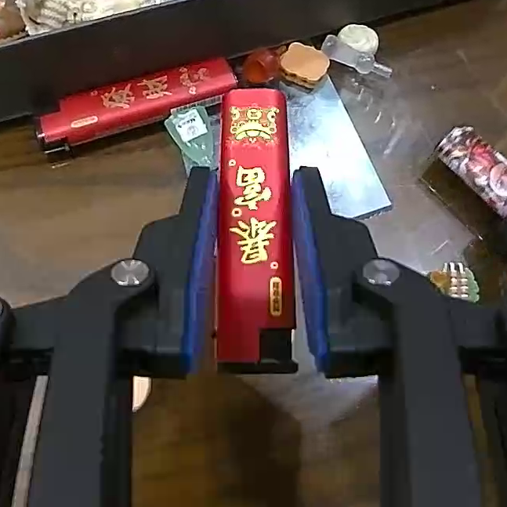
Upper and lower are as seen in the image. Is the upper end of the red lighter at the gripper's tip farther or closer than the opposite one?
Farther
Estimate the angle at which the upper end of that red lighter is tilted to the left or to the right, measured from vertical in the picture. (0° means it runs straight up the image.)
0°
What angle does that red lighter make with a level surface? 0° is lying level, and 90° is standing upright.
4°
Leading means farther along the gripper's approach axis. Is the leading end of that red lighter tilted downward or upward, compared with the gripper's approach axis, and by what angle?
Upward by 38°
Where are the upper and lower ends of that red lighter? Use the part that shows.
(253, 89) and (255, 373)
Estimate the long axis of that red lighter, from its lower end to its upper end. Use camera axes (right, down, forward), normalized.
x=0.00, y=-0.97, z=0.23
